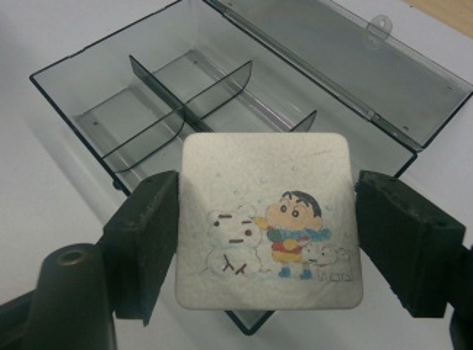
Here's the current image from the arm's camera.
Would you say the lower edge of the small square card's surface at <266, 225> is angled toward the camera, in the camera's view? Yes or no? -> Yes
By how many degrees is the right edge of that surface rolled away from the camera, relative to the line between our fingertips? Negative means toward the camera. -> -2
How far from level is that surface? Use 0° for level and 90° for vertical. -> 11 deg
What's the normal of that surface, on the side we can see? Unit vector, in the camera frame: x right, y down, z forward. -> [-0.04, -0.29, -0.95]
